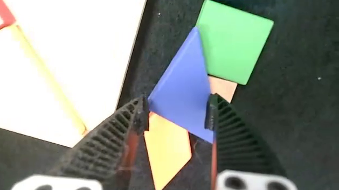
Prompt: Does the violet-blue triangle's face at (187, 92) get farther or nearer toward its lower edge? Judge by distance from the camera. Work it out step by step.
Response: Normal (right, down, forward): [0.06, 0.42, -0.90]
Result: Farther.

